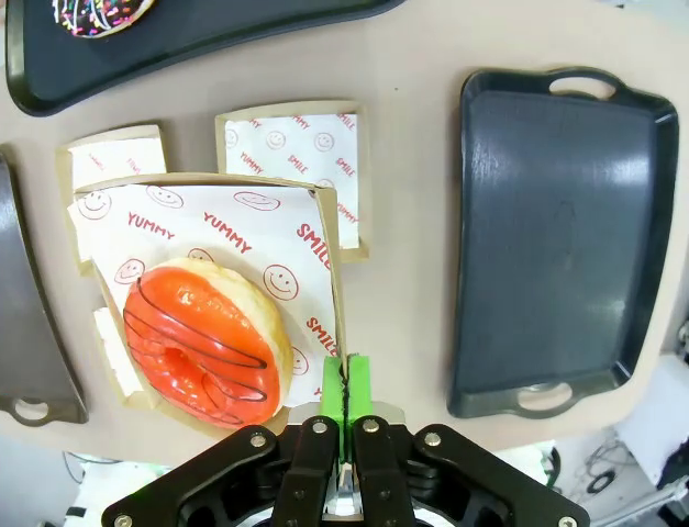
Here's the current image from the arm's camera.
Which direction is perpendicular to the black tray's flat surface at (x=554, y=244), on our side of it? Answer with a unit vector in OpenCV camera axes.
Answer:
x=0.03, y=0.35, z=-0.94
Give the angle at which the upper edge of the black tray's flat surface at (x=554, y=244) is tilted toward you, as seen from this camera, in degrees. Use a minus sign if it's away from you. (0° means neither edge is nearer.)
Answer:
21
